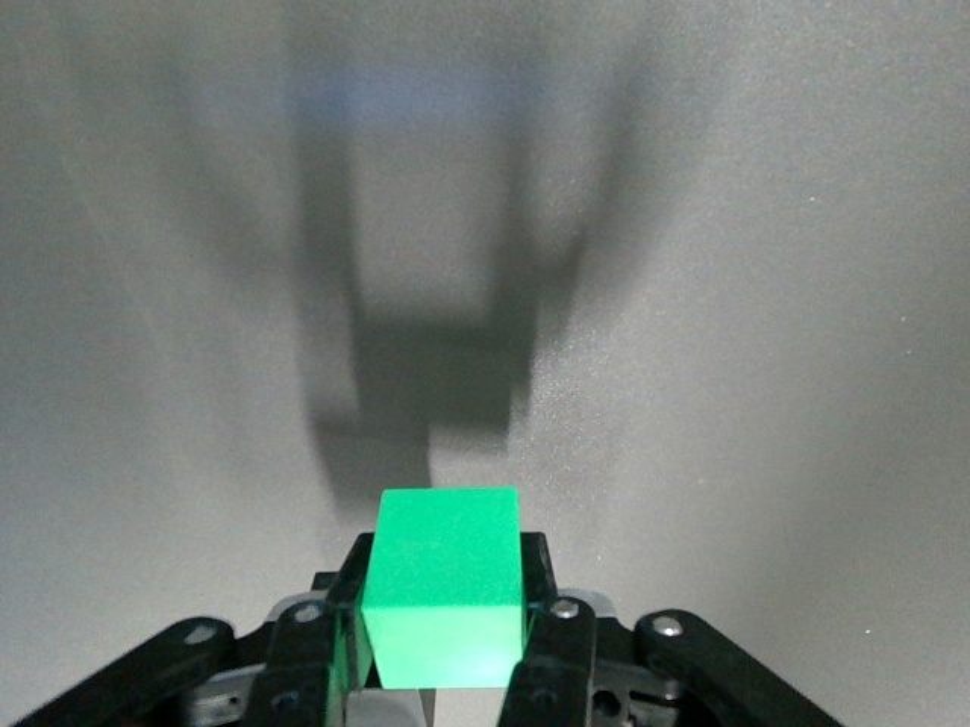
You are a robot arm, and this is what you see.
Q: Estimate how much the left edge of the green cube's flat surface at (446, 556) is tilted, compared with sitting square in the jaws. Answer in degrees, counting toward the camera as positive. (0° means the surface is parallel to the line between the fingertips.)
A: 1
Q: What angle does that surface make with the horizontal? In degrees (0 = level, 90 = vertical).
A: 90 degrees
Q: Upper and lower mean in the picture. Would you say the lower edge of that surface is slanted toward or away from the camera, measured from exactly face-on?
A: Toward
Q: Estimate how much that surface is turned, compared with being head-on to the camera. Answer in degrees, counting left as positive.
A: 4
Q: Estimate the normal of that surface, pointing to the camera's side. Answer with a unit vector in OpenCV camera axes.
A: x=-0.01, y=-0.84, z=-0.55
